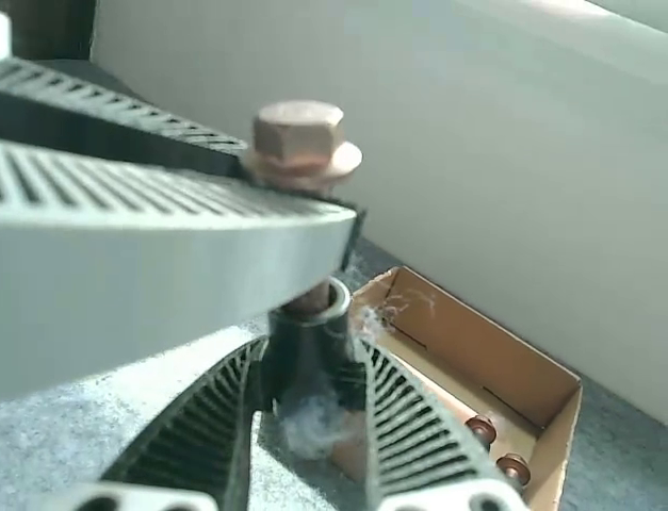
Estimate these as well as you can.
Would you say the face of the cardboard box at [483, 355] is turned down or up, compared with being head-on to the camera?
down
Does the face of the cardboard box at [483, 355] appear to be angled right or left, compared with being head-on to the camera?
left
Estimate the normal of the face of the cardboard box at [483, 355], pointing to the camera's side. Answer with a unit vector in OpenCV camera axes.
[-0.50, 0.20, -0.84]
